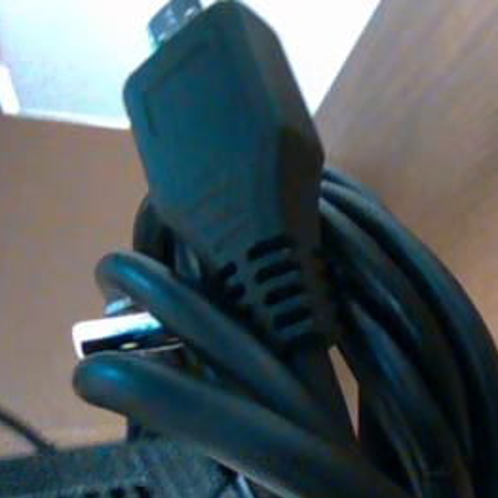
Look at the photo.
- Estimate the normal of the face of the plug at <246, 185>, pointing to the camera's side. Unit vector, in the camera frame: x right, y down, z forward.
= (-0.48, -0.30, -0.83)
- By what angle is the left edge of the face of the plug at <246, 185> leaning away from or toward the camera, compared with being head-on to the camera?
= 31° away from the camera
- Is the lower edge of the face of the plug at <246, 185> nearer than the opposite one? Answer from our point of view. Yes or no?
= yes
